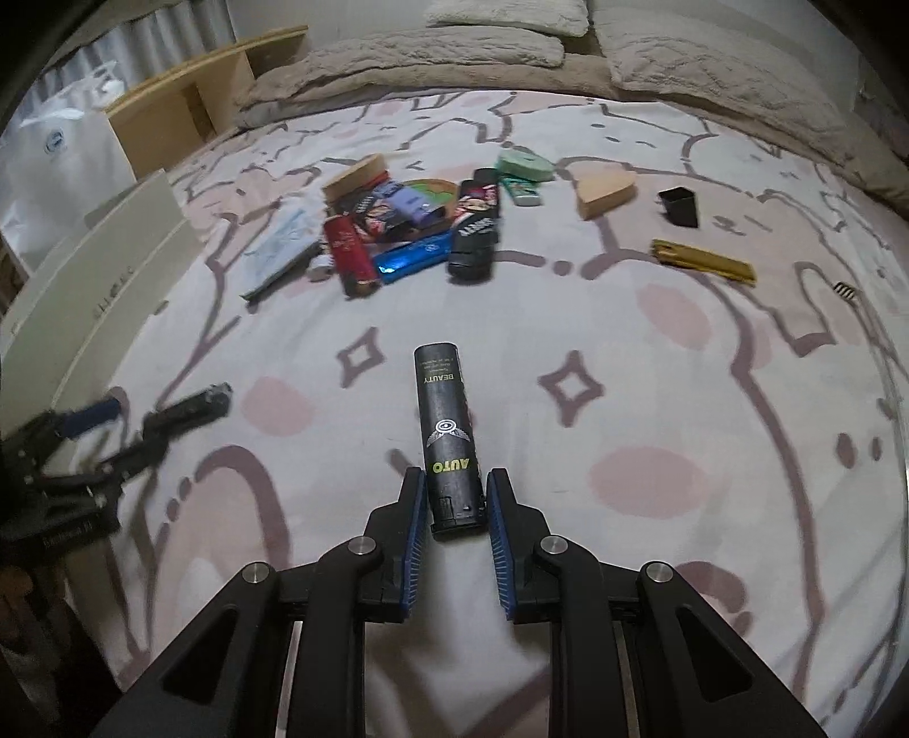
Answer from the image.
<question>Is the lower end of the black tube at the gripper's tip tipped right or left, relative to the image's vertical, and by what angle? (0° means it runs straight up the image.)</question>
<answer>right by 7 deg</answer>
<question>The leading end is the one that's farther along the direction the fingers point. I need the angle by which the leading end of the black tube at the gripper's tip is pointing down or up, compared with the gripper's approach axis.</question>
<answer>up by 41 deg</answer>
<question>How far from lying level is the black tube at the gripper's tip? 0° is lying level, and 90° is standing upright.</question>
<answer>1 deg</answer>
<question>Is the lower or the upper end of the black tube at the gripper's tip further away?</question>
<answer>the upper end</answer>
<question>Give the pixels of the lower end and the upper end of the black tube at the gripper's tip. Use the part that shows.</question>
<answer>(459,532) and (435,343)</answer>
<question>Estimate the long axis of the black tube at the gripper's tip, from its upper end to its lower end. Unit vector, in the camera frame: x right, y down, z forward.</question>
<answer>(0.12, 0.78, -0.61)</answer>
